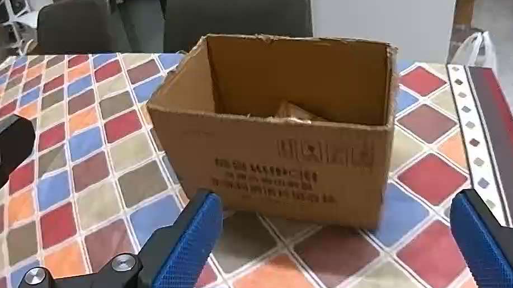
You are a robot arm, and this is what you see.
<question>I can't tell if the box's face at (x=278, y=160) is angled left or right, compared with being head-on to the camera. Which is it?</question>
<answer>left</answer>
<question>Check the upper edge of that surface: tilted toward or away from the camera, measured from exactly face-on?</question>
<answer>toward the camera</answer>
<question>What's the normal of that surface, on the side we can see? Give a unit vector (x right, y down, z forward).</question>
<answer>x=-0.32, y=0.70, z=-0.64</answer>
